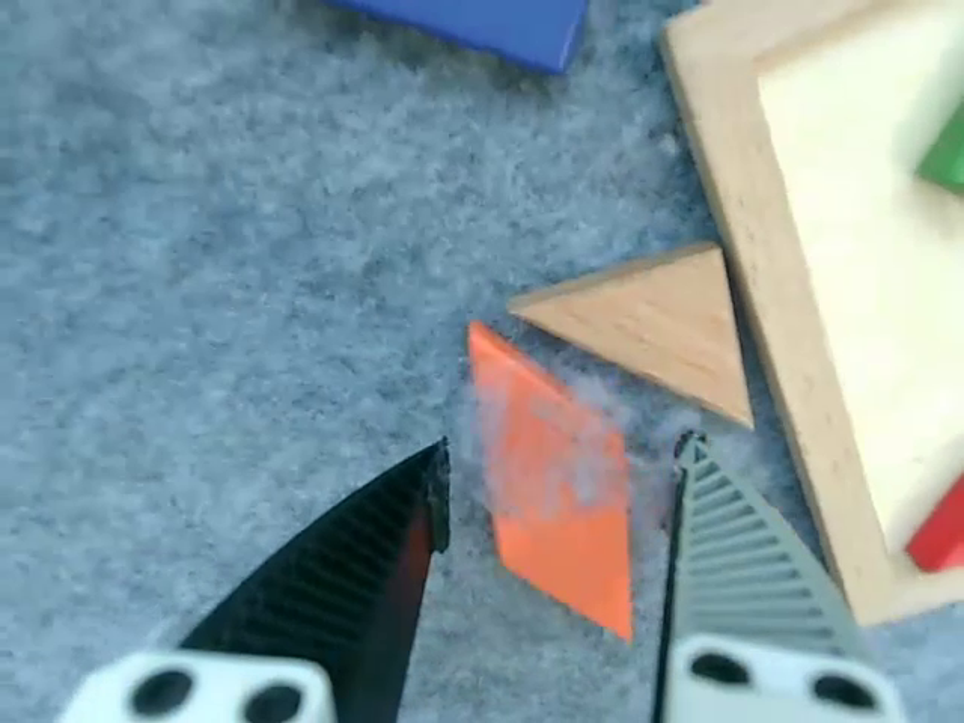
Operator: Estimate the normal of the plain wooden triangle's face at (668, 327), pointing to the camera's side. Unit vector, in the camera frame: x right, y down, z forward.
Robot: [-0.05, 0.37, -0.93]
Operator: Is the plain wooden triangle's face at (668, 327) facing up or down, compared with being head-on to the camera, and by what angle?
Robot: 19° down
